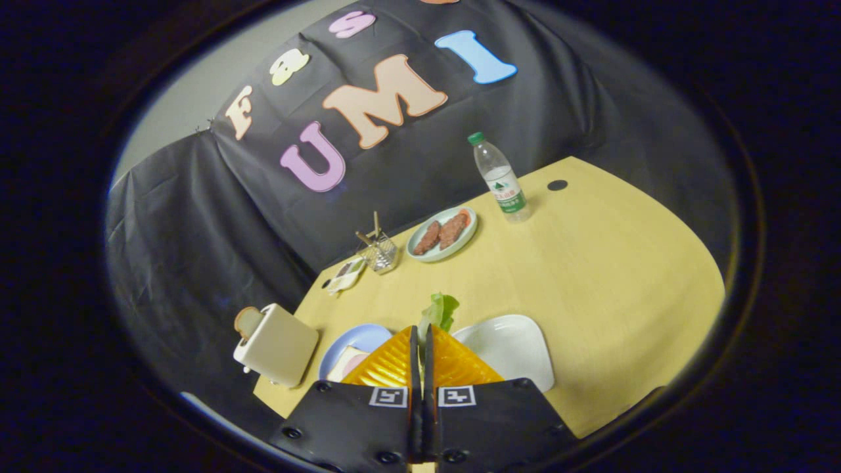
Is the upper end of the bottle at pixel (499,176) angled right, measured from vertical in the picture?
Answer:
No.
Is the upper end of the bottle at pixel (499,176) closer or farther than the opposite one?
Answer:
Closer.
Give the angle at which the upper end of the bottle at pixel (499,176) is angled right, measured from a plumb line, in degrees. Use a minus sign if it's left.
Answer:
0
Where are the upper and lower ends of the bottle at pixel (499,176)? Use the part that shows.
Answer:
(473,133) and (520,221)
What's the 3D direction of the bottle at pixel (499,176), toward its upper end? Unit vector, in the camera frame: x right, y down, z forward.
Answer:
x=-0.50, y=-0.82, z=-0.30
